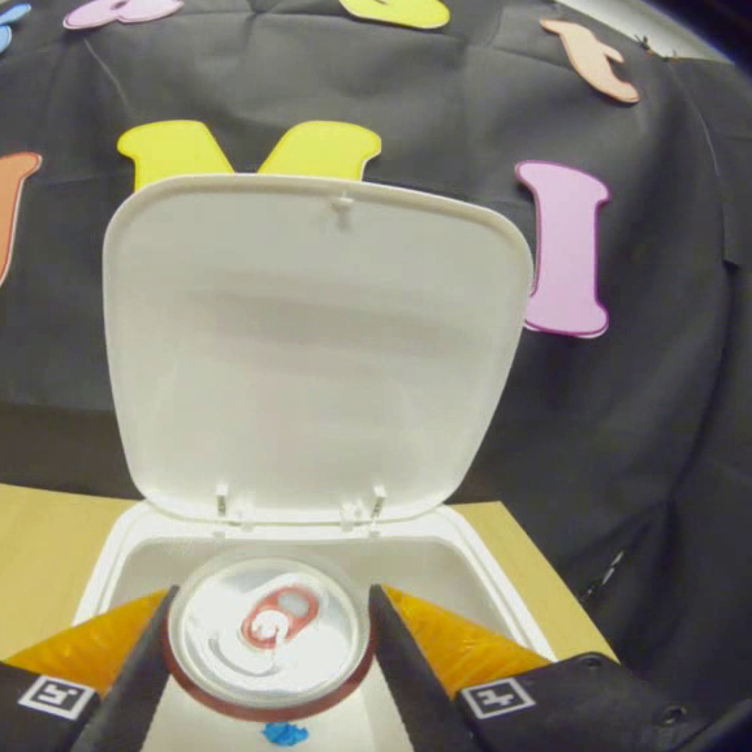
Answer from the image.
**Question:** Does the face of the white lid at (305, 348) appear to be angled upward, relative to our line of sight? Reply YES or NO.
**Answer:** NO

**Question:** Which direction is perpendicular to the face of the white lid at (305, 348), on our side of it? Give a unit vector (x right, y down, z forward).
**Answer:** [0.23, 0.43, -0.87]

